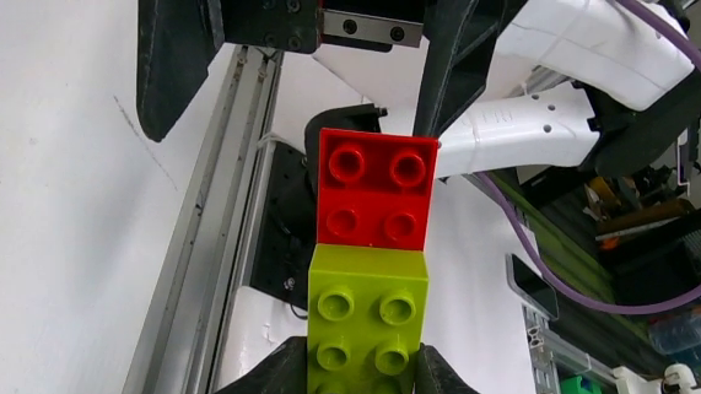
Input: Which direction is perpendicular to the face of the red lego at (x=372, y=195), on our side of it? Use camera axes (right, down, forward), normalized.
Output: (-0.10, 0.18, -0.98)
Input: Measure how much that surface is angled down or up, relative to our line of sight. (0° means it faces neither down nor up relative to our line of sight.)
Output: Down by 10°
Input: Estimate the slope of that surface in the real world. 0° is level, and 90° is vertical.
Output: 66°
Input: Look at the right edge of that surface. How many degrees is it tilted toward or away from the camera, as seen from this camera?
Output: Toward the camera by 3°
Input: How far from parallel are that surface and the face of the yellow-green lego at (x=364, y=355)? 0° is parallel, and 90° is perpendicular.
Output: 2°
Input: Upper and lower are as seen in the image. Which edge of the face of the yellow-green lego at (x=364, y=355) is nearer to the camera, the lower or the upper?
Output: The upper edge
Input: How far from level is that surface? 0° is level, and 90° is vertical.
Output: 65°
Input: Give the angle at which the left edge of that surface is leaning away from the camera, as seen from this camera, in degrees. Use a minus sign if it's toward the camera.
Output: 3
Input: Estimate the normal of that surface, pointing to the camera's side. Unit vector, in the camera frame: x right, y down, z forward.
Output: (-0.07, 0.16, -0.98)
